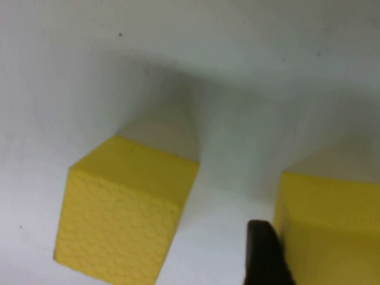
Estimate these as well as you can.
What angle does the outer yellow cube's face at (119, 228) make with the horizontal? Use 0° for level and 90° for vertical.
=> 4 degrees
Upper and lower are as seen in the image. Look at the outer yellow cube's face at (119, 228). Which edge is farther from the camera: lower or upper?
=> Lower
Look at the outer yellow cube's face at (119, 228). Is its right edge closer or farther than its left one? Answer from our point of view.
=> Closer
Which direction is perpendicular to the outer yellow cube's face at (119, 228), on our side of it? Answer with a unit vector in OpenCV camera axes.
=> [-0.15, 0.24, -0.96]
